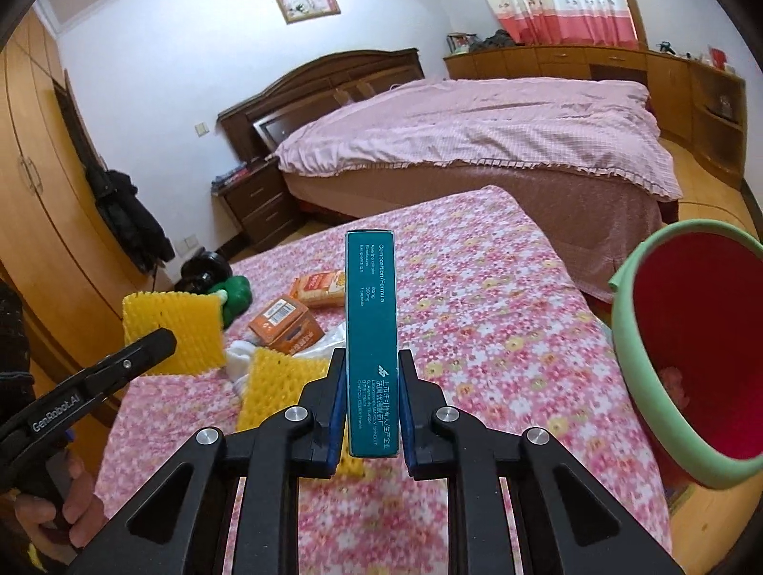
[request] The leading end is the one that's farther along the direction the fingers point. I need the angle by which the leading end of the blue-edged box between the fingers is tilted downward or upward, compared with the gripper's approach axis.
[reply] 62 deg up.
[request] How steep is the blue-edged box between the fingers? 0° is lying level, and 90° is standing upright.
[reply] 35 deg.
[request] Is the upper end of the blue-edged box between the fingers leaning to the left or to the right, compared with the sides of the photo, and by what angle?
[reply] 1 deg left.
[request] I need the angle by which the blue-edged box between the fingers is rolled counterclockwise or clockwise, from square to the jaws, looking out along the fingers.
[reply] 1 deg CCW.
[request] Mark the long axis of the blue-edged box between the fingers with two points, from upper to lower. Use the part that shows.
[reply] <371, 230> and <374, 457>
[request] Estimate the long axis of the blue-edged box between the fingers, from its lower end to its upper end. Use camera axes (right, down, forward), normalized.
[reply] (-0.02, -0.98, 0.20)
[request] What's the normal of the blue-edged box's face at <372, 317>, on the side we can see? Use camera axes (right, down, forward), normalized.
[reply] (0.10, -0.18, -0.98)
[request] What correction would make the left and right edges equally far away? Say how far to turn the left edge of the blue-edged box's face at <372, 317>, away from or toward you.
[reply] Turn it 4 deg away from me.
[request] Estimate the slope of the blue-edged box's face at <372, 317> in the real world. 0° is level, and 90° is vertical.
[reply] 45 deg.
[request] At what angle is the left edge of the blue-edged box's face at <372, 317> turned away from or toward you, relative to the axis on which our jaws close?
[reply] 4 deg toward.
